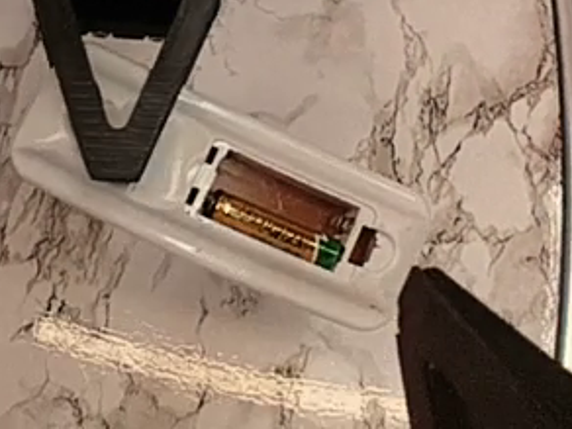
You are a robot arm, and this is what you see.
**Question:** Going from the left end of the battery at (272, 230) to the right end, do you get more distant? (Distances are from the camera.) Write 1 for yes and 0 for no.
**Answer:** 1

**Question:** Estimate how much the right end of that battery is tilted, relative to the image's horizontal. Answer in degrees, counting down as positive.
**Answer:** 24

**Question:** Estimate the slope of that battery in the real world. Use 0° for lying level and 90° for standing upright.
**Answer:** 24 degrees.

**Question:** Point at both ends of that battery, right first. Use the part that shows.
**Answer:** (340, 260) and (206, 199)

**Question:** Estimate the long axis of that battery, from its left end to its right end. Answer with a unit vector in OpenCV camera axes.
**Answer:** x=0.89, y=0.42, z=0.19

